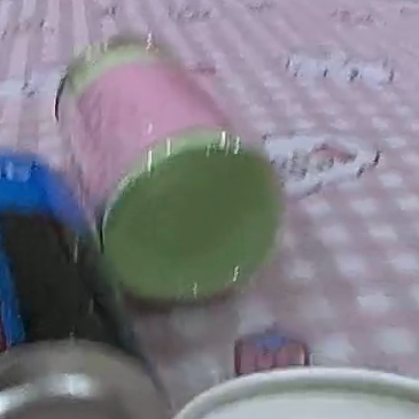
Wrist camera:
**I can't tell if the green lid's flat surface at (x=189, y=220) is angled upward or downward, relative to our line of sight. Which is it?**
downward

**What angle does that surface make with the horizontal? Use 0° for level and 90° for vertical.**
85 degrees

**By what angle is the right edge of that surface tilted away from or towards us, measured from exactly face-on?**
away from us by 18 degrees

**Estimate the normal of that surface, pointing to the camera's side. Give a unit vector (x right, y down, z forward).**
(0.29, 0.42, -0.86)

